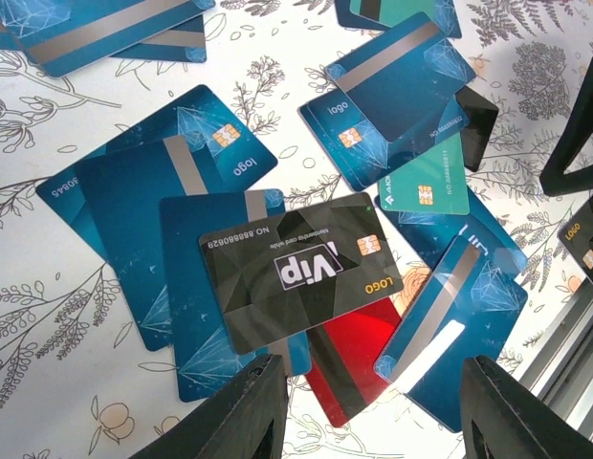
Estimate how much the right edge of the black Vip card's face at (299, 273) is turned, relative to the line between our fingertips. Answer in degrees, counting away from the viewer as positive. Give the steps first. Normal (right, down, forward): [0.20, -0.26, -0.95]
Line between the fingertips: [0.98, -0.01, -0.19]
Result: 23
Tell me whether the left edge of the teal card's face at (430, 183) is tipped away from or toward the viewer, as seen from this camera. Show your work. Normal (right, down, forward): [0.19, -0.23, -0.95]
Result: Toward.
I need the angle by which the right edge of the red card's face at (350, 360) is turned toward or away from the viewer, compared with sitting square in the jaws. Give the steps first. Normal (right, down, forward): [0.20, -0.24, -0.95]
Line between the fingertips: [0.98, -0.01, -0.19]
Result: Away by 22°.
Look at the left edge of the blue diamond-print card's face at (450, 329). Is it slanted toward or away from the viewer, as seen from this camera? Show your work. Normal (right, down, forward): [0.18, -0.24, -0.95]
Result: Toward.
